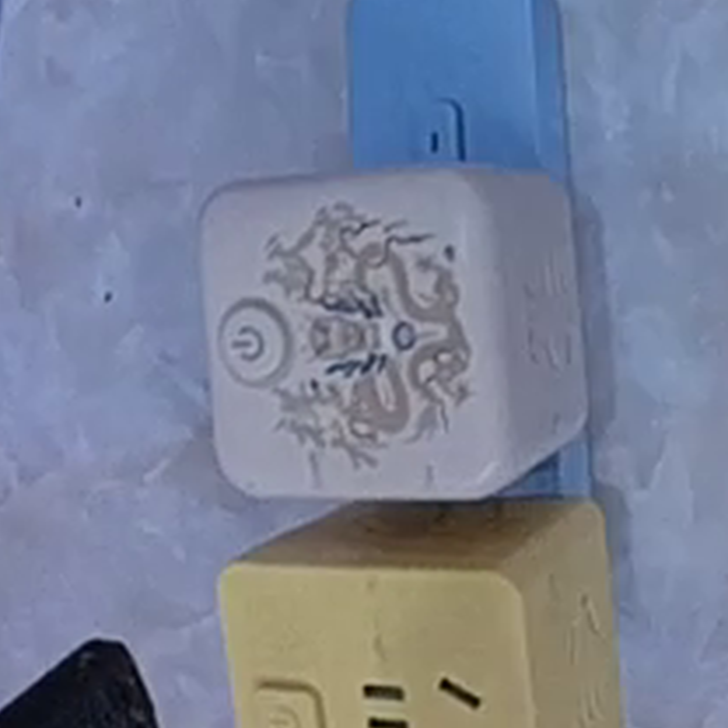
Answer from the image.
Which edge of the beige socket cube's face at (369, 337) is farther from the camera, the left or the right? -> left
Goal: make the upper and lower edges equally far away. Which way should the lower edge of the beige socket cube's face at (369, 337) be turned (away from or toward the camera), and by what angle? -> turn it toward the camera by 6 degrees
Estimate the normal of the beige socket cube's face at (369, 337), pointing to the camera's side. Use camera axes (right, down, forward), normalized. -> (-0.41, 0.11, -0.91)
